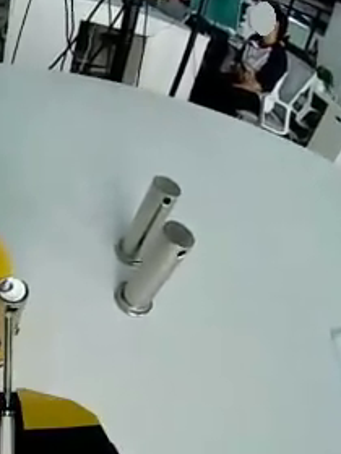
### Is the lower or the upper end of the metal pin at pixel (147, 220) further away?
Lower.

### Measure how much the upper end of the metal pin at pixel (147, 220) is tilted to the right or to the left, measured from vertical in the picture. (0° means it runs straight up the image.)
33° right.

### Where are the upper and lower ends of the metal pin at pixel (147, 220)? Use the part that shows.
(172, 180) and (120, 260)

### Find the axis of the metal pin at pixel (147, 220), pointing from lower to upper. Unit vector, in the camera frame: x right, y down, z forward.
(0.51, -0.67, -0.54)

